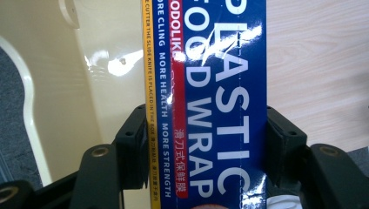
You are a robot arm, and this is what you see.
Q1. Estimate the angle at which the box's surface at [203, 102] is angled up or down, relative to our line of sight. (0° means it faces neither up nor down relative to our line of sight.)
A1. down by 3°

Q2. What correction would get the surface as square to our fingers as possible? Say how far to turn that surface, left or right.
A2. turn it left by 3°

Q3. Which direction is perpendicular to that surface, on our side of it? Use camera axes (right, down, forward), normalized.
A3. (0.05, 0.06, -1.00)

